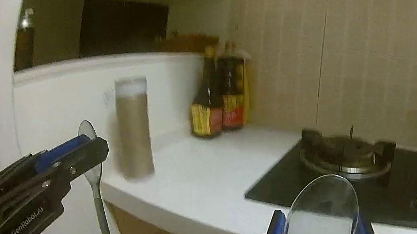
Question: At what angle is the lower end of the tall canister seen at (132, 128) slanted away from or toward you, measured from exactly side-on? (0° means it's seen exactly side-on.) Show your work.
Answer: Ends: lower (138, 179); upper (131, 77)
Axis, upper to lower (right, down, forward): (-0.02, 0.97, 0.23)
Result: away from me by 15°

